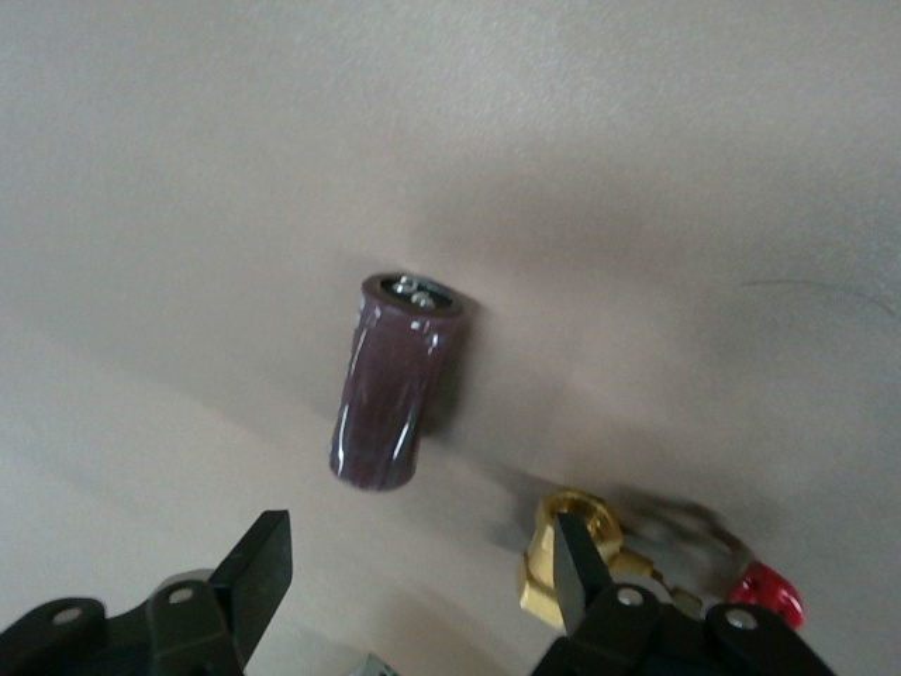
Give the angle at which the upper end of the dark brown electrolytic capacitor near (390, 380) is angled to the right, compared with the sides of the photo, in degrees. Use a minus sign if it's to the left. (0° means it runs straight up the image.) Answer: 12
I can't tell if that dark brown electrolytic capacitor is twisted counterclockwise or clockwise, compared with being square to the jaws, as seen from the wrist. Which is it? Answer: Clockwise
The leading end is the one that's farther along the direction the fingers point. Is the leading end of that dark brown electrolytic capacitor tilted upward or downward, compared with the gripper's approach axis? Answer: Downward
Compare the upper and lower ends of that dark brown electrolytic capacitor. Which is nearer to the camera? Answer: The upper end
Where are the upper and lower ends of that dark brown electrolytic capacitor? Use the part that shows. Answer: (413, 275) and (366, 489)
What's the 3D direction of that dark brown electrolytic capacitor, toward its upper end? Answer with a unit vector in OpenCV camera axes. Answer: x=0.23, y=-0.91, z=-0.34
